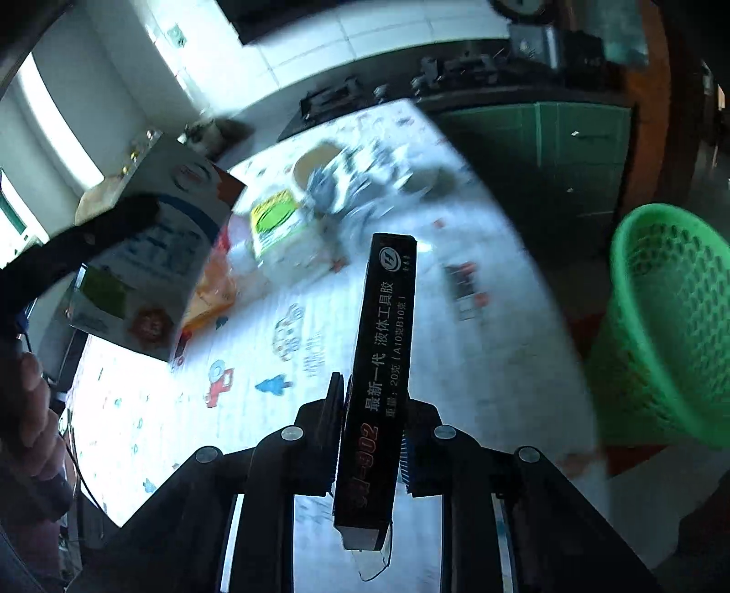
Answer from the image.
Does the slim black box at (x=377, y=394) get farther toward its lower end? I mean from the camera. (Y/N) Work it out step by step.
Ends: lower (x=356, y=550); upper (x=394, y=234)
Axis, upper to lower (right, down, forward): (-0.12, 0.86, -0.50)
Result: N
